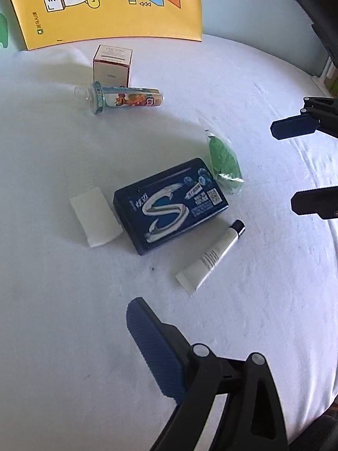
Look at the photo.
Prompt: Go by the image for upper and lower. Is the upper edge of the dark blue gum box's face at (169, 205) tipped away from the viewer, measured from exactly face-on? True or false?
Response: true

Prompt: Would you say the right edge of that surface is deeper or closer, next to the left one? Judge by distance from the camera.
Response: deeper

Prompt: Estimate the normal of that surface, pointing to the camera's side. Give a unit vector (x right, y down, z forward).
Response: (0.32, -0.31, -0.89)

